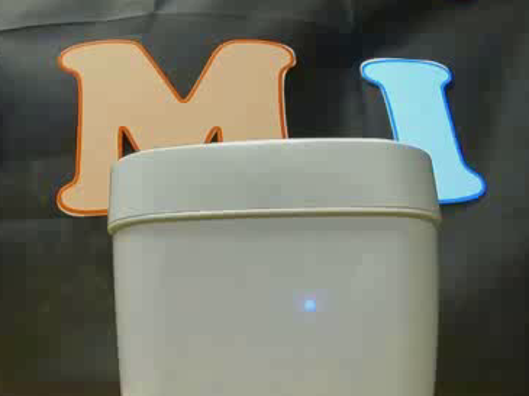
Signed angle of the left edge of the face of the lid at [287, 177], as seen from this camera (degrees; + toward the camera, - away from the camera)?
4
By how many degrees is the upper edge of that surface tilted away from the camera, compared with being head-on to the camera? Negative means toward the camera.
15
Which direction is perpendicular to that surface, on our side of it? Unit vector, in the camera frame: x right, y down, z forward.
x=0.02, y=-0.20, z=-0.98
